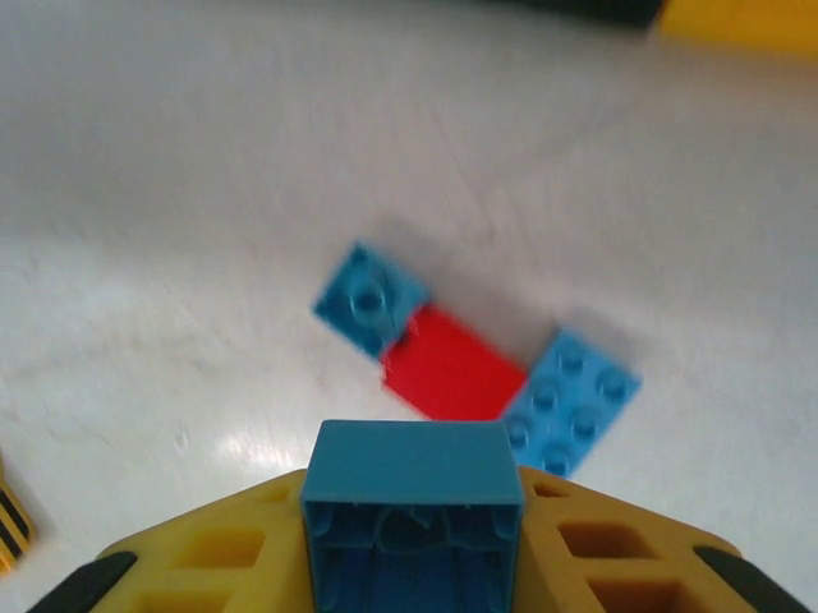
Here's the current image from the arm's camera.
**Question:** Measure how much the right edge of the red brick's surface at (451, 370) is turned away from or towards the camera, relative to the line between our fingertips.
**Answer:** 11° towards

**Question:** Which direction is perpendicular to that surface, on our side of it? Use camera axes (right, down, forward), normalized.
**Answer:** [-0.18, 0.05, -0.98]

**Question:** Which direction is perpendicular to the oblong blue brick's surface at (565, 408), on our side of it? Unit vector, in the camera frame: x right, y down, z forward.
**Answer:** [-0.17, 0.07, -0.98]

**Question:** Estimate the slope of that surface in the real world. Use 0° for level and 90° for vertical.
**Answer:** 0°

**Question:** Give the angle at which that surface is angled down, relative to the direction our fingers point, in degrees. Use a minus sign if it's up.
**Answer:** -22

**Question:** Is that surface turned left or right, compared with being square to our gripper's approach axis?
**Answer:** left

